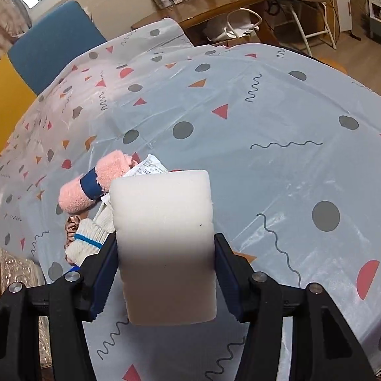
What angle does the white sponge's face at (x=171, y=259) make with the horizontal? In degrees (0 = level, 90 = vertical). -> 37°
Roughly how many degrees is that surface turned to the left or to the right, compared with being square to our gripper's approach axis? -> to the left by 1°
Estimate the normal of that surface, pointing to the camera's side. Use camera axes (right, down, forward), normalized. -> [0.10, -0.01, -0.99]
